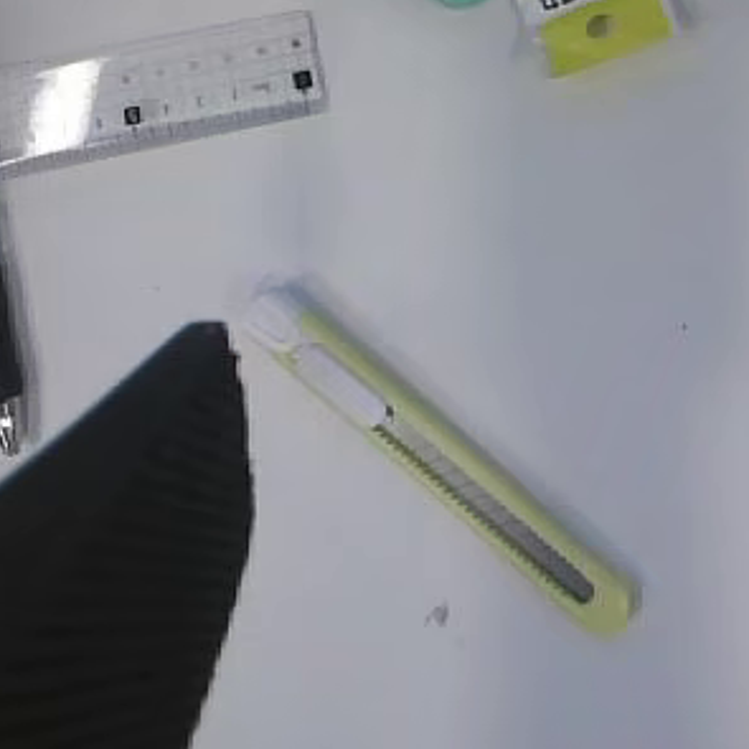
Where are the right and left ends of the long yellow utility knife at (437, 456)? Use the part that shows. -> (626, 624) and (256, 297)
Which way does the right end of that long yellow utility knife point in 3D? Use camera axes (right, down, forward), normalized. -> x=0.75, y=0.65, z=-0.09
